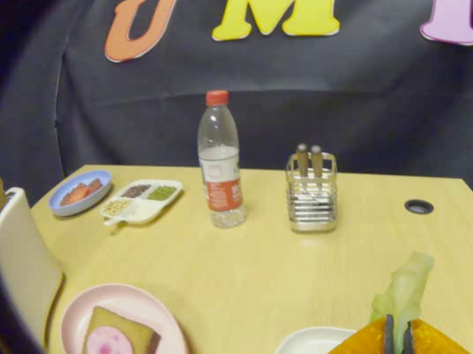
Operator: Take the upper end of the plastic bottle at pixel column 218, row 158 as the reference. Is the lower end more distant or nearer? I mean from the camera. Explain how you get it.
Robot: Ends: lower column 229, row 227; upper column 217, row 90
Axis, upper to lower (right, down, forward): x=0.11, y=0.95, z=0.31
Result: more distant
